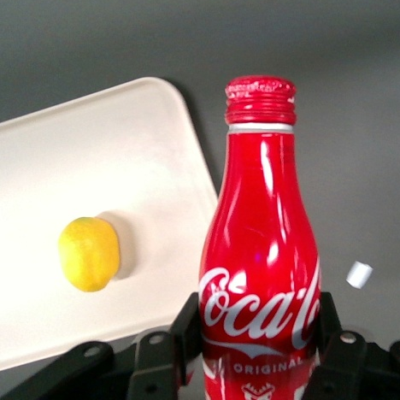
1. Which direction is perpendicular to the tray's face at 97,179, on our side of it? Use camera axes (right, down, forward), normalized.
(-0.22, 0.23, -0.95)
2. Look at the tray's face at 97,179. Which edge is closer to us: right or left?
right
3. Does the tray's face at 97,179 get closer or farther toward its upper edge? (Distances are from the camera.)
closer
